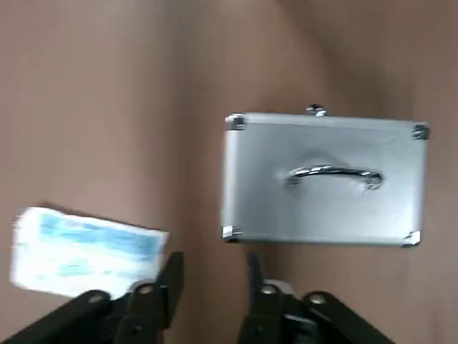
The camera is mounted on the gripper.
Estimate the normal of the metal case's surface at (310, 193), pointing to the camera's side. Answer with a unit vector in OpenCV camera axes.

[0.05, 0.09, -0.99]

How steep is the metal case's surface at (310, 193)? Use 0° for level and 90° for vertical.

3°

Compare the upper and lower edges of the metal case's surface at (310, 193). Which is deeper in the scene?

The lower edge

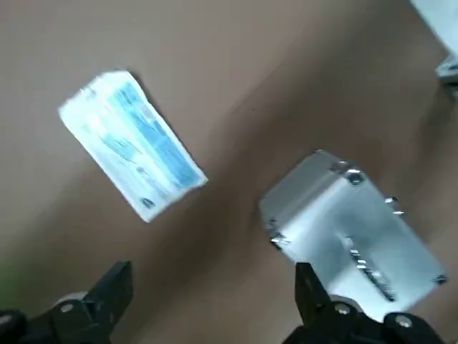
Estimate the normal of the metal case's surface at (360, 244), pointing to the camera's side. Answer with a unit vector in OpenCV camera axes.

[0.03, 0.23, -0.97]

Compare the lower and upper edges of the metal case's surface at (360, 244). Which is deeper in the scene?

The lower edge

